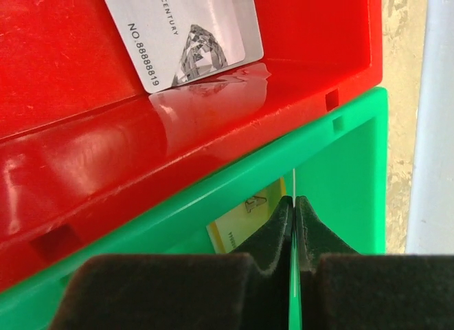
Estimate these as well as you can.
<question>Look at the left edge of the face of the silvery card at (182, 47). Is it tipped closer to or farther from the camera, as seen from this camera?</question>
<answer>Closer</answer>
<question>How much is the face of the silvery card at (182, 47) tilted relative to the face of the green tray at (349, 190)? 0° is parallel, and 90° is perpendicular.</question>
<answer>85°</answer>
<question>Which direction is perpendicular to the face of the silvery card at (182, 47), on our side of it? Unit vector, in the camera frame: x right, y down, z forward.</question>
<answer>[0.51, 0.28, -0.81]</answer>
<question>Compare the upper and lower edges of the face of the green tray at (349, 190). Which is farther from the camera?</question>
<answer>Lower</answer>
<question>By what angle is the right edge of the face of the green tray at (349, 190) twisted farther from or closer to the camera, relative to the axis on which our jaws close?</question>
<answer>Closer by 41°</answer>
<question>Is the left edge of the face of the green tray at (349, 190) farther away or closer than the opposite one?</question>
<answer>Farther away</answer>
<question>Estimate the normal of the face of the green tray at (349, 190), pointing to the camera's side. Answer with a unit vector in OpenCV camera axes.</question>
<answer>[-0.77, 0.48, -0.43]</answer>
